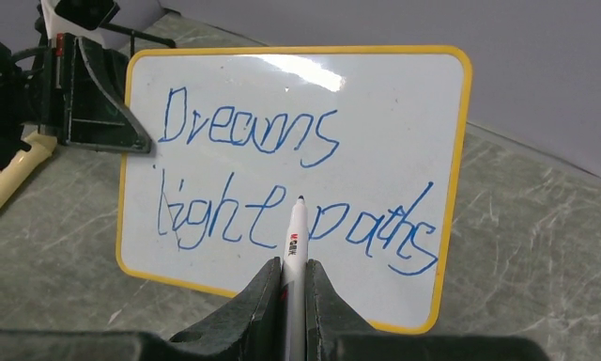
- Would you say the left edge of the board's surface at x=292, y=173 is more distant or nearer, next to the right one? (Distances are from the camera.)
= more distant
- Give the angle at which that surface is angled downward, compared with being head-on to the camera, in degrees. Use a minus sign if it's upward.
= -6
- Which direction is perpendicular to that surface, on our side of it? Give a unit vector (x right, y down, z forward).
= [-0.31, -0.08, -0.95]
